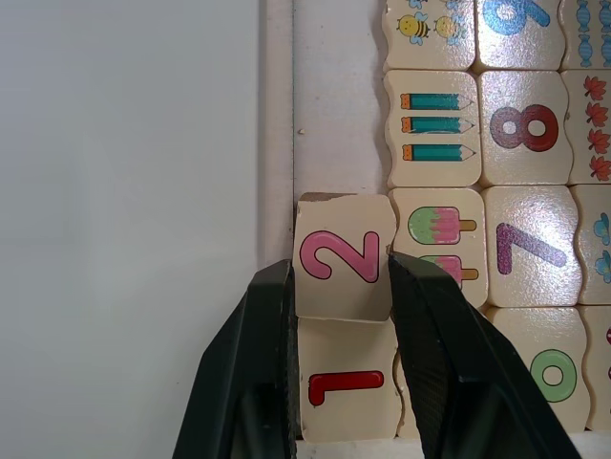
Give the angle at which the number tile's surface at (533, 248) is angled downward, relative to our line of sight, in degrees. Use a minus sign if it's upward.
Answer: -3
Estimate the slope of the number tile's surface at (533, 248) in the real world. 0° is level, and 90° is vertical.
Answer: 2 degrees
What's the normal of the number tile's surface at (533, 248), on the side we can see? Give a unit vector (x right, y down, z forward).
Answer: x=0.04, y=-0.09, z=-1.00
